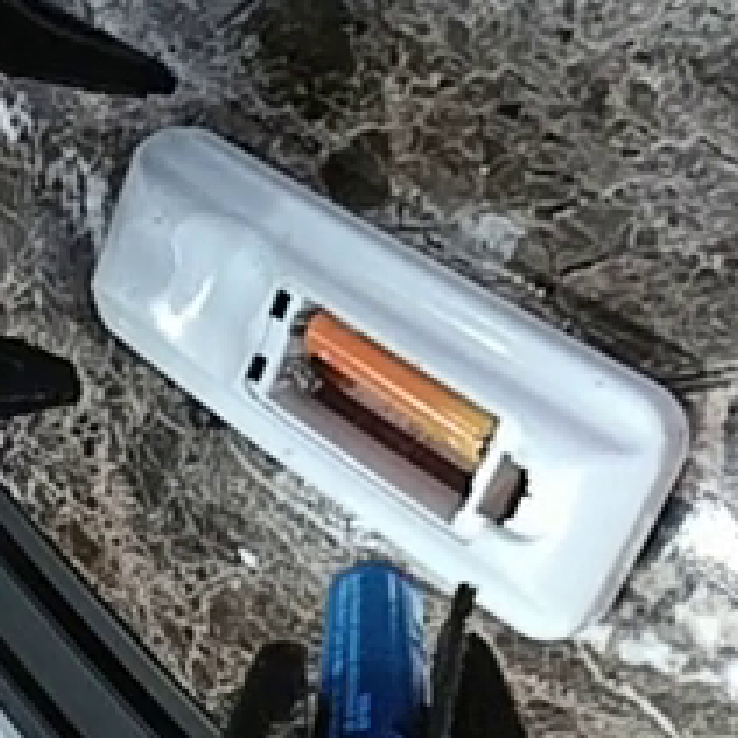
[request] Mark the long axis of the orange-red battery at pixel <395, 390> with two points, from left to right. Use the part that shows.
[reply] <301, 330> and <490, 448>
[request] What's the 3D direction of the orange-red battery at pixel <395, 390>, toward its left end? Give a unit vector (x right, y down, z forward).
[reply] [-0.74, -0.47, 0.47]
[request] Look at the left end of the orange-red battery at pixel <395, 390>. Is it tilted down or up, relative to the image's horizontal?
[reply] up
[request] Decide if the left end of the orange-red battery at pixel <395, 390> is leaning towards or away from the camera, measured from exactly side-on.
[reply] away
